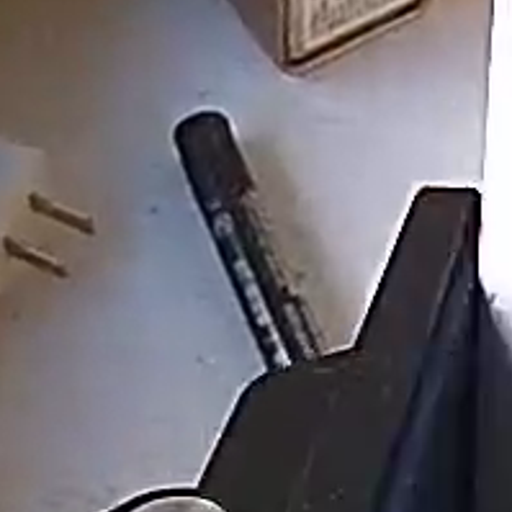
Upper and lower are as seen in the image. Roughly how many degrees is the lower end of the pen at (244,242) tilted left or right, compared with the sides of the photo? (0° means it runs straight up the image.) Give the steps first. Ends: lower (297,370); upper (193,114)
Result: 22 degrees right
